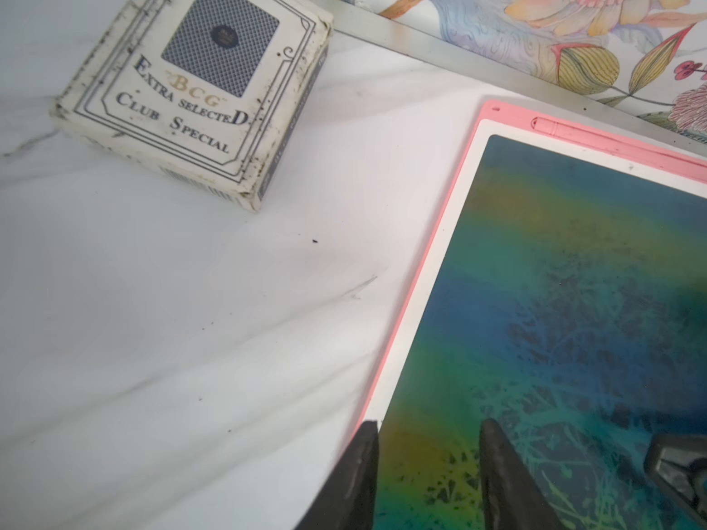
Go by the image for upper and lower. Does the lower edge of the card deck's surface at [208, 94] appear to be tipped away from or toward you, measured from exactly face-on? Toward
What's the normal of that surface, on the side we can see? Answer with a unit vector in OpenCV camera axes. [0.14, -0.12, -0.98]
